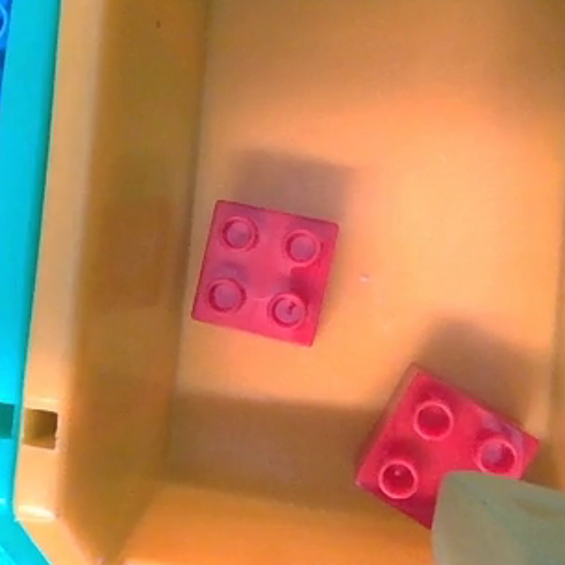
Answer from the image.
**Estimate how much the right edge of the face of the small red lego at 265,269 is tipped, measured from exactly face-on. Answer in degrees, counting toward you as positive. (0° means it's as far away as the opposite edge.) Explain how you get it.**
Normal (right, down, forward): (-0.04, 0.02, -1.00)
Result: 4

